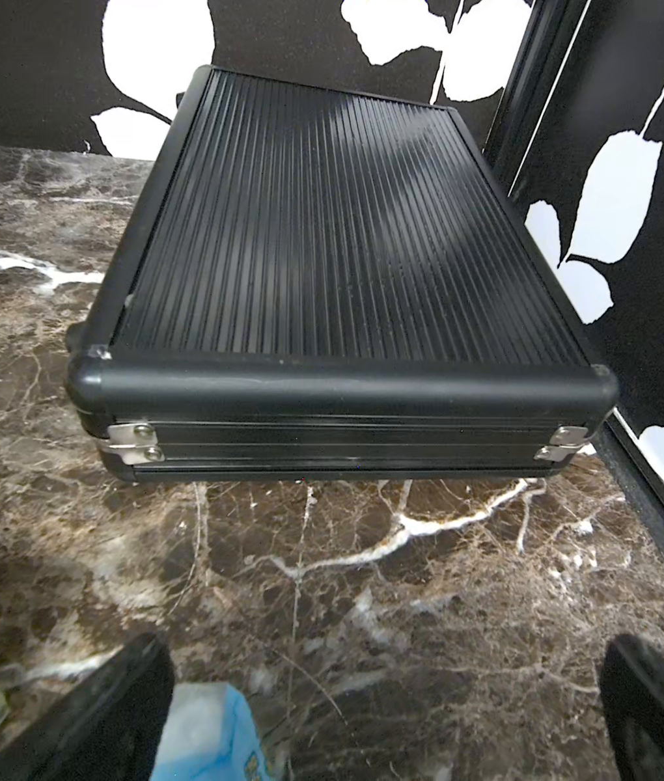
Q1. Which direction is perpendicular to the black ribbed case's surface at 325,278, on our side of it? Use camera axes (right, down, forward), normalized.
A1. x=0.11, y=-0.66, z=-0.75

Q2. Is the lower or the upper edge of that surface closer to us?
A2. Lower.

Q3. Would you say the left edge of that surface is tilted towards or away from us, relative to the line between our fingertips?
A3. Towards.

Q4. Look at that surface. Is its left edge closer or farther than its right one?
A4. Closer.

